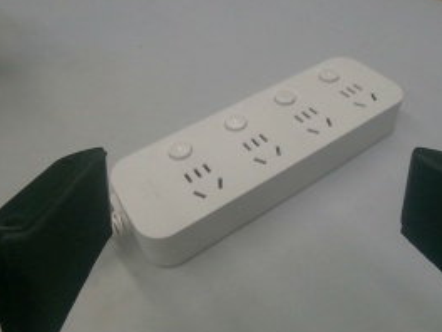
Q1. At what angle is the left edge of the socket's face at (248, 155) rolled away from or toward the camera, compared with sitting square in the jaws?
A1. 5° away.

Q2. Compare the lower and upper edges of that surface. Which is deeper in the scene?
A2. Upper.

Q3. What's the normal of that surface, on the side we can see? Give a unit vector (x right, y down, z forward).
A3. x=-0.06, y=-0.65, z=-0.76

